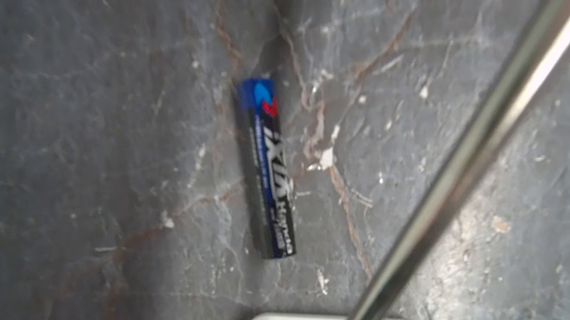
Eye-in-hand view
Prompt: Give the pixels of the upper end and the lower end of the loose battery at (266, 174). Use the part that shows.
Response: (253, 77) and (277, 259)

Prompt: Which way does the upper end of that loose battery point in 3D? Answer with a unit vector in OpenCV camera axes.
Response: (-0.12, -0.98, 0.17)

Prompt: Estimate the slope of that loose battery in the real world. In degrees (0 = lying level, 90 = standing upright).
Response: 0°.

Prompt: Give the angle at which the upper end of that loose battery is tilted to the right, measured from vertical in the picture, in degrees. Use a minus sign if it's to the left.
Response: -8

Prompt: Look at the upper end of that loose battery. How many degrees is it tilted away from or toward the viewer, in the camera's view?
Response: 8° away from the viewer.

